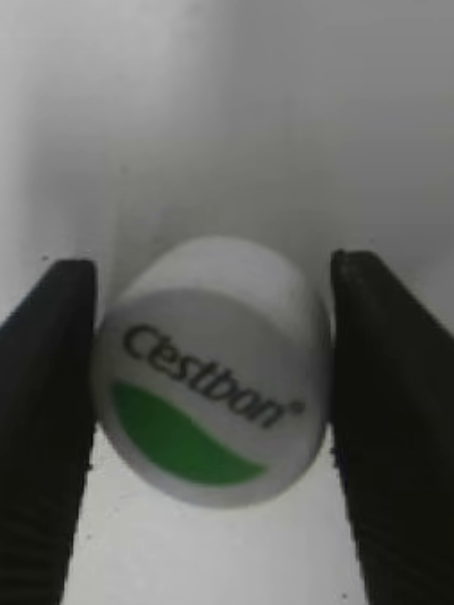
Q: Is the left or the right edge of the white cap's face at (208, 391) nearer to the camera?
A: right
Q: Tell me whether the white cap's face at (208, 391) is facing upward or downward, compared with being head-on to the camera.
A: down
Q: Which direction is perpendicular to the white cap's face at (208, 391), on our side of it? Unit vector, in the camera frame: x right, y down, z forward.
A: [-0.23, 0.34, -0.91]
